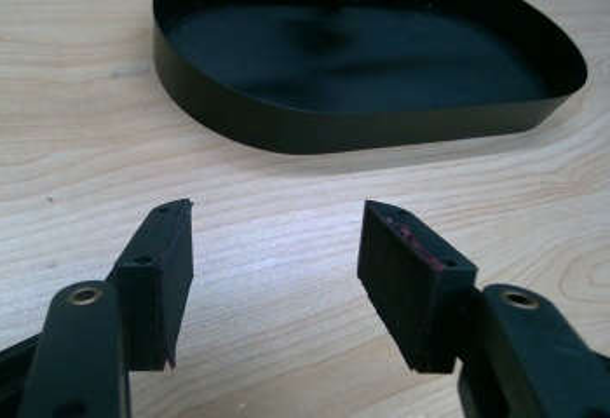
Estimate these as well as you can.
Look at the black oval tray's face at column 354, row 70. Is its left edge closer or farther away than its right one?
closer

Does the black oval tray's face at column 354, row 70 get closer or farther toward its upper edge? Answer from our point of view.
farther

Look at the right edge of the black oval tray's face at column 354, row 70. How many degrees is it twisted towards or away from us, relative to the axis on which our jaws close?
11 degrees away

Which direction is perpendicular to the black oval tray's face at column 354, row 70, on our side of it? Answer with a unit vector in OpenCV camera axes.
[0.32, -0.54, -0.77]

